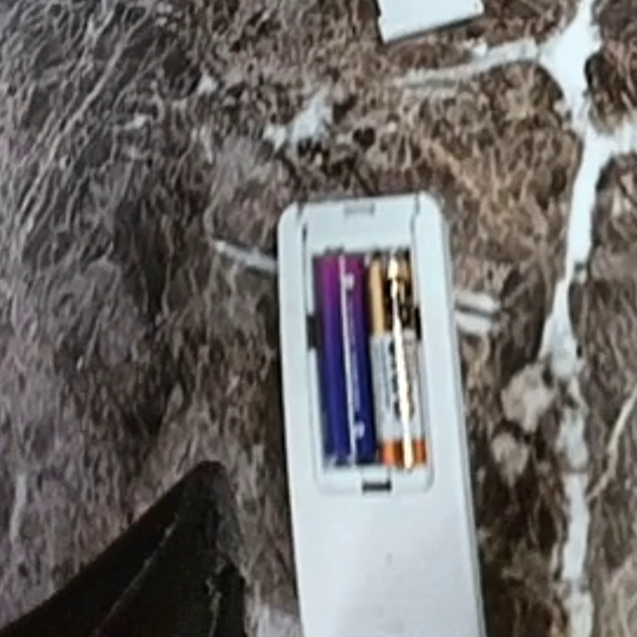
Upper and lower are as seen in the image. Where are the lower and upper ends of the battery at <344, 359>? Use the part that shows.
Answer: <352, 463> and <338, 254>
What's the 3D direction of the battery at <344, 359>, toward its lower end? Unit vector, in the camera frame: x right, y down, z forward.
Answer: [0.04, 0.99, -0.15]
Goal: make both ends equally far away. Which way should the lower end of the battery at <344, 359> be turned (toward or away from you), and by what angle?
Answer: turn it away from me by 6 degrees
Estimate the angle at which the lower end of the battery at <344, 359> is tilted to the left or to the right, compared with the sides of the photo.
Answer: to the right by 4 degrees
